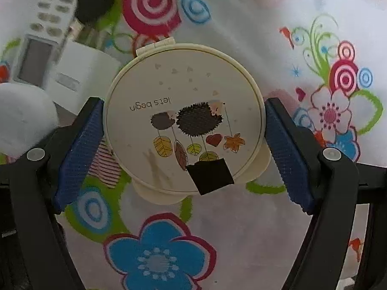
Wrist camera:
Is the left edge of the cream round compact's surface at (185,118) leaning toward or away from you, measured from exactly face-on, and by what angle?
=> Away by 2 degrees.
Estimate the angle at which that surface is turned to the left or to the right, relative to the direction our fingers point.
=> Left by 2 degrees.
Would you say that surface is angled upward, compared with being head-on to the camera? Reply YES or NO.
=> NO
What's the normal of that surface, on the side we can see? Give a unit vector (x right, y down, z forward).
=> [0.00, 0.39, -0.92]
